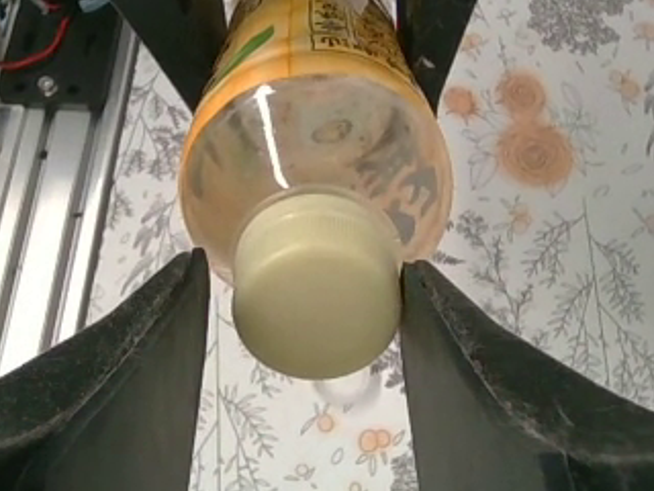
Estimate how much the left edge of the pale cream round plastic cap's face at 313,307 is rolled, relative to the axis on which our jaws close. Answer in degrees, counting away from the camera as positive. -2
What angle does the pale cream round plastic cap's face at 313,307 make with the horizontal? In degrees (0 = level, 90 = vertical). 45°.
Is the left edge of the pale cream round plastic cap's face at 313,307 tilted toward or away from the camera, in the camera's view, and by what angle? 2° toward the camera.
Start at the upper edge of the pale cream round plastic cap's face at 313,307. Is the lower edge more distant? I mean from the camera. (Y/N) Y
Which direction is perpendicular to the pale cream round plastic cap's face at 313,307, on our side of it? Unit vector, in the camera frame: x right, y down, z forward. x=0.04, y=0.41, z=-0.91
